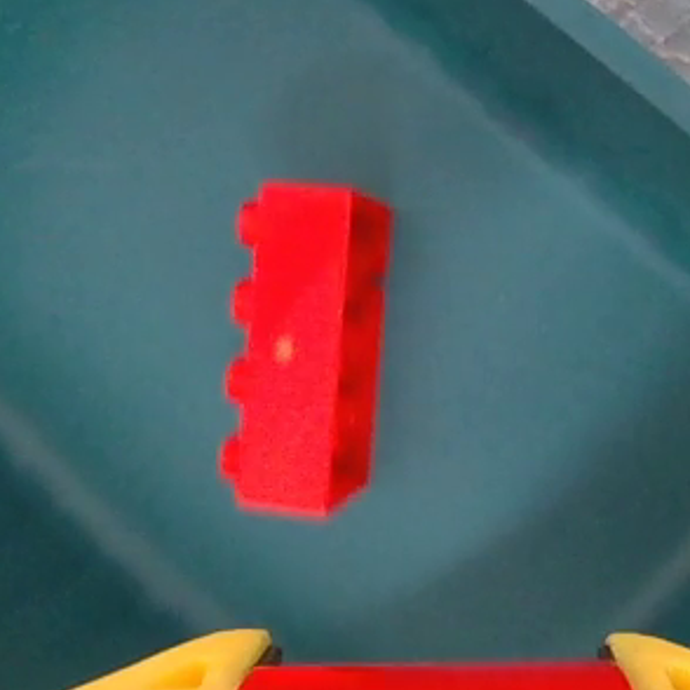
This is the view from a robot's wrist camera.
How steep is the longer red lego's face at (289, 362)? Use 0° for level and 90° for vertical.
2°
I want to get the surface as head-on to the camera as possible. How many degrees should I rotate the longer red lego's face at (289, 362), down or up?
turn it 3° up
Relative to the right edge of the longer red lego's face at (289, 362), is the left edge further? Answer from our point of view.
yes
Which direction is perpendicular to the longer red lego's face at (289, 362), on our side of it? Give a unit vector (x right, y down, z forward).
x=-0.30, y=0.04, z=-0.95
